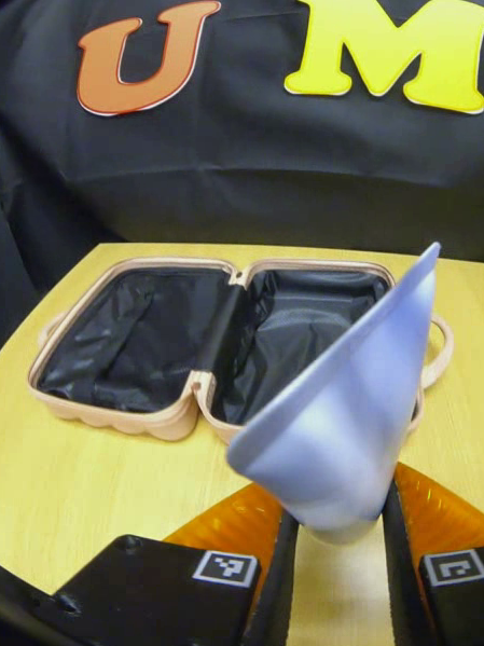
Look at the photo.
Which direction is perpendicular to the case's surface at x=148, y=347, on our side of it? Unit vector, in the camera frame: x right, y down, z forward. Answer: [-0.08, -0.71, -0.70]
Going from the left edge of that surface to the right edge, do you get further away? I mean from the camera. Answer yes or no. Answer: no
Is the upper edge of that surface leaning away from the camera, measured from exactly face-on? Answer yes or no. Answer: yes
